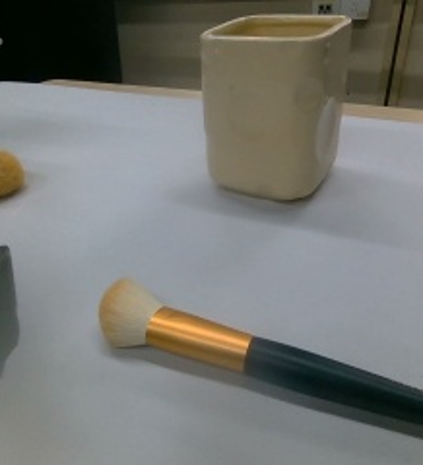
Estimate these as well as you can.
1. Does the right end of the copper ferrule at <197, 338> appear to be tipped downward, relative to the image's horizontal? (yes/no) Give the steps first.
Ends: right <247, 355>; left <149, 322>
Result: yes
